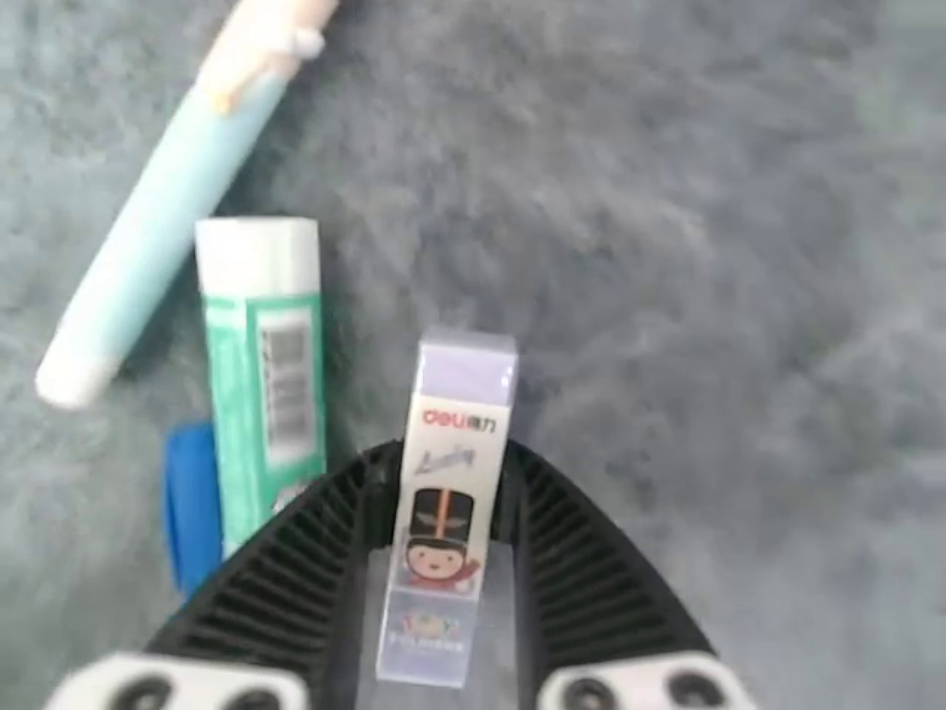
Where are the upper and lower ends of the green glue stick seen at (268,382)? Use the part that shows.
(267,216) and (268,550)
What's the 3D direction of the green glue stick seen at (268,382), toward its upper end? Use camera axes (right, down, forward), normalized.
x=0.07, y=-0.97, z=-0.24
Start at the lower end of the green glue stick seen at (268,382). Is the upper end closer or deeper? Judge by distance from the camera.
Closer
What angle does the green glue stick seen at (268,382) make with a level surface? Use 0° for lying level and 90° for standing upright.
1°
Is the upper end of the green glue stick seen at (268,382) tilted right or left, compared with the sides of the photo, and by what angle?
0°
